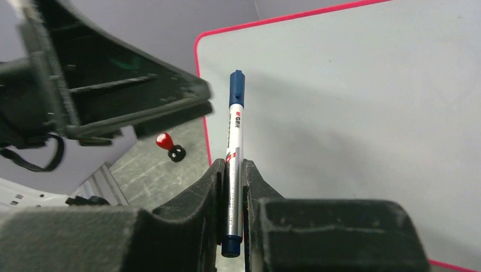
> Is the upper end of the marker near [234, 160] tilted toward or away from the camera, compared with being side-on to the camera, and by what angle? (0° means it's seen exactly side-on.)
44° away
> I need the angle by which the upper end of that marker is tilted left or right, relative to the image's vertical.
1° right
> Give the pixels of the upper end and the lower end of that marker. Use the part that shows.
[236, 70] and [232, 257]
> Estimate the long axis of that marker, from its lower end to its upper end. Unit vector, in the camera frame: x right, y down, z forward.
(0.00, -0.72, 0.69)
